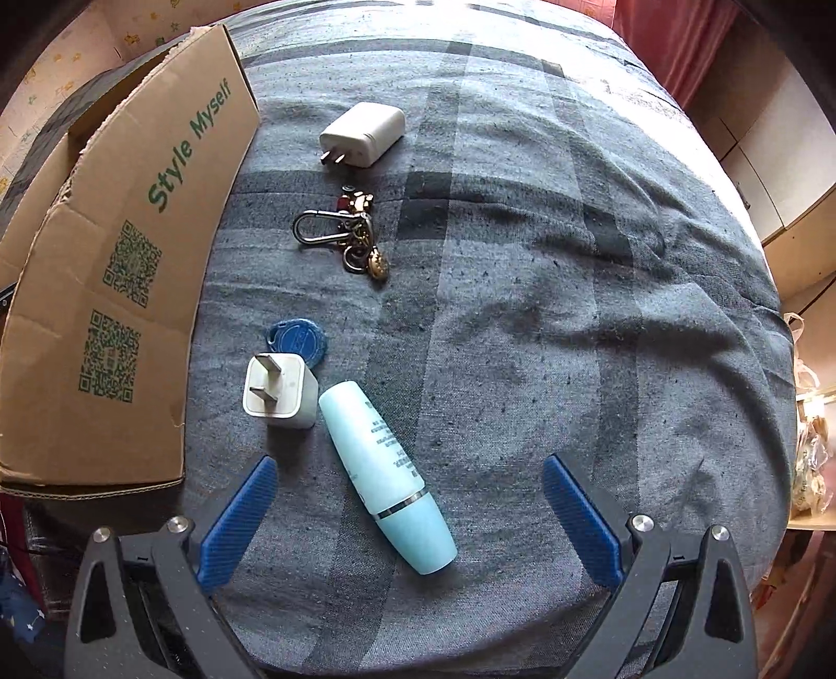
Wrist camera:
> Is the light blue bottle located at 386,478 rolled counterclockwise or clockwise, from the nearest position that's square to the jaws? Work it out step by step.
Ends: upper 337,384; lower 439,570
Axis, lower to upper (right, down, forward): [-0.48, -0.81, 0.32]
Fingers: [-0.02, -0.18, 0.98]
Result: CCW.
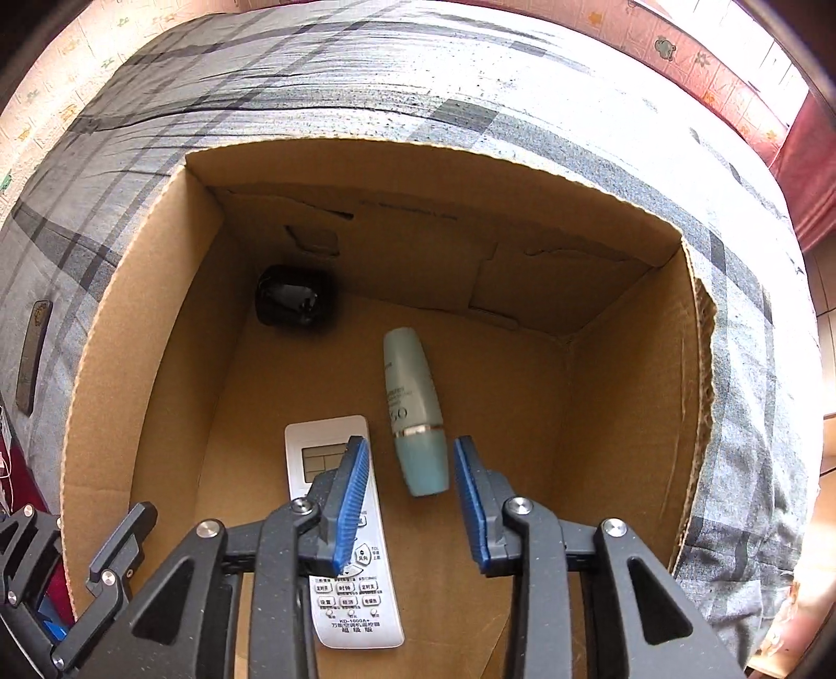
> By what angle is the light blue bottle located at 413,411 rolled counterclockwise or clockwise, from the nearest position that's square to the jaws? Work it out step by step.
Ends: upper 398,328; lower 429,494
Axis, lower to upper (right, down, forward): [-0.19, -0.91, 0.36]
Fingers: [-0.02, -0.18, 0.98]
Result: 12 deg CCW.
